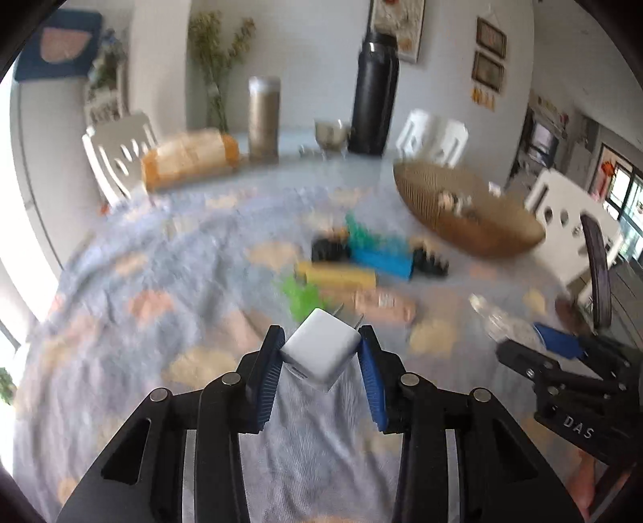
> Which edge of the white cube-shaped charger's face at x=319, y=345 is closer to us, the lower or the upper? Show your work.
Normal (right, down, forward): x=0.02, y=-0.67, z=-0.74
Result: Lower
